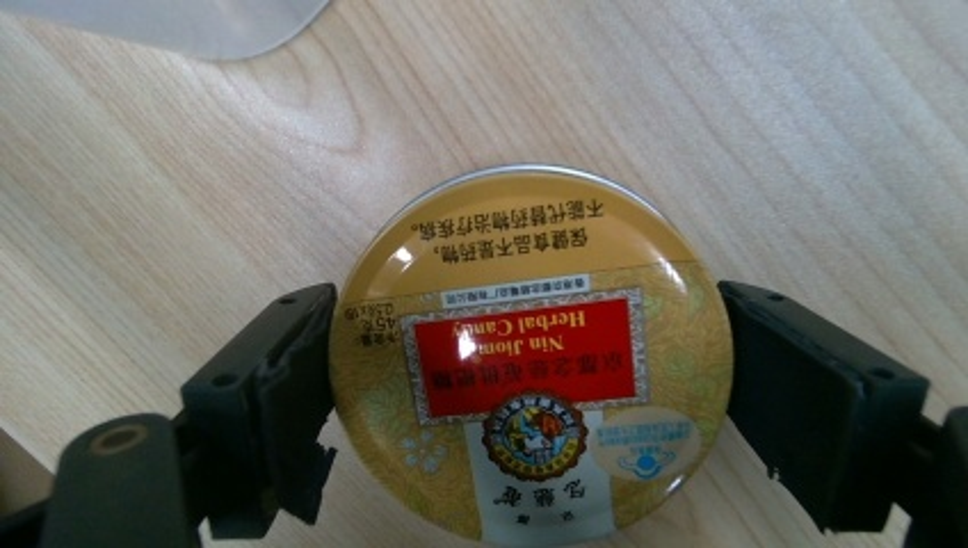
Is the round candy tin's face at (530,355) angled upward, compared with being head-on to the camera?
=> No
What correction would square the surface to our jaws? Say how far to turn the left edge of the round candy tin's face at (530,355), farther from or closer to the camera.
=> Turn it closer to the camera by 5 degrees
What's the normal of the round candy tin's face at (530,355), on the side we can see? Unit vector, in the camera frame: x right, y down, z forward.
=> x=-0.08, y=0.20, z=-0.98
